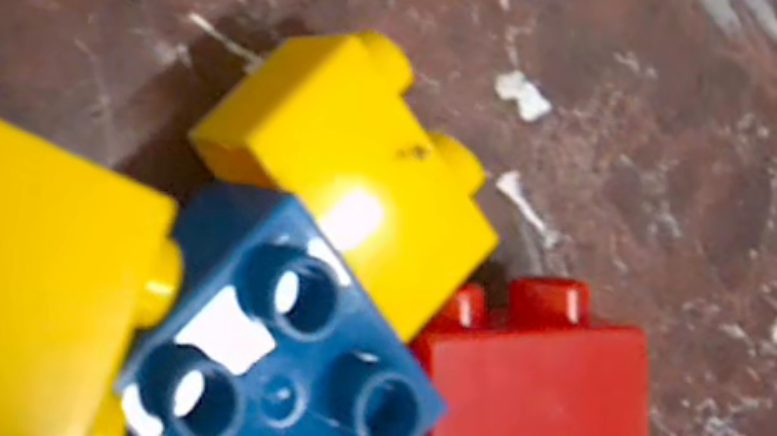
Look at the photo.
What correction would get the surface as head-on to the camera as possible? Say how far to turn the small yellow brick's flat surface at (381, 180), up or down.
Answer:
Turn it 5° up.
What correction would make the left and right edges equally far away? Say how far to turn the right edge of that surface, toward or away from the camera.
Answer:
Turn it 36° toward the camera.
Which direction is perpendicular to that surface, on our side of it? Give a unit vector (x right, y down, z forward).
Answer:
(0.59, 0.09, -0.80)
